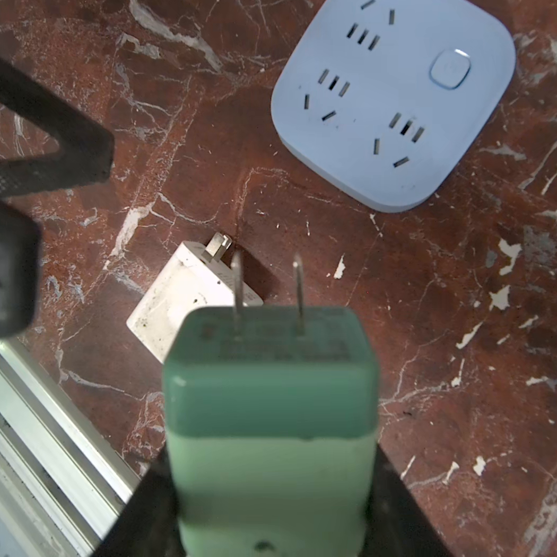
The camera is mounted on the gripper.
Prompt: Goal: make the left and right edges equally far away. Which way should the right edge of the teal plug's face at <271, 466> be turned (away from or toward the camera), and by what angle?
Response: Turn it away from the camera by 2°

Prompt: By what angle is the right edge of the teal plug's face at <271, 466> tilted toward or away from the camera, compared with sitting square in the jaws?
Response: Toward by 2°

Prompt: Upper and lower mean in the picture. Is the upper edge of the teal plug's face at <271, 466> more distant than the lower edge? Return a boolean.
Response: False

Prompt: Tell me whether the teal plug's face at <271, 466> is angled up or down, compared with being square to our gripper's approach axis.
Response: Up

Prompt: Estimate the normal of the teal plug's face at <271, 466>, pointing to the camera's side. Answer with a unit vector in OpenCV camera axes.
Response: [0.00, 0.38, -0.92]

